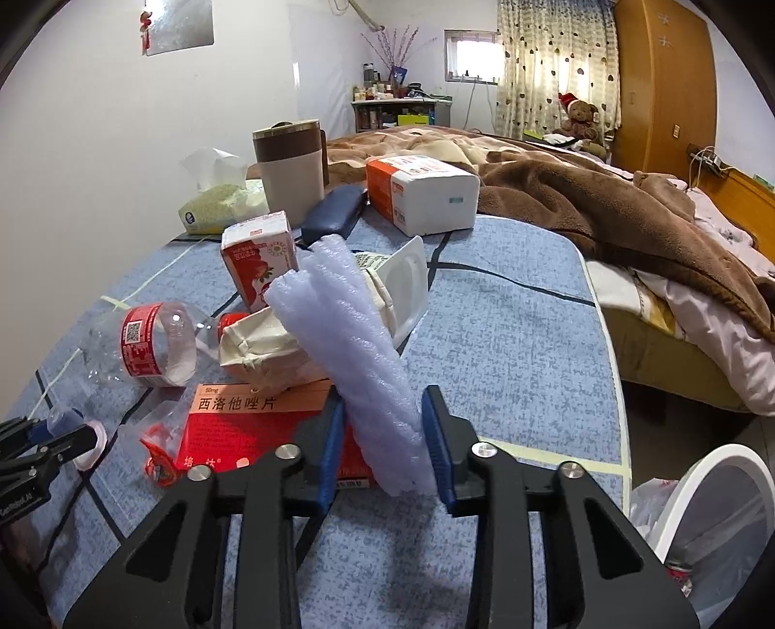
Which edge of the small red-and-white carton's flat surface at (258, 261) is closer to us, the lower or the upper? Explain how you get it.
Normal (right, down, forward): x=0.27, y=0.68, z=-0.68
Result: Upper
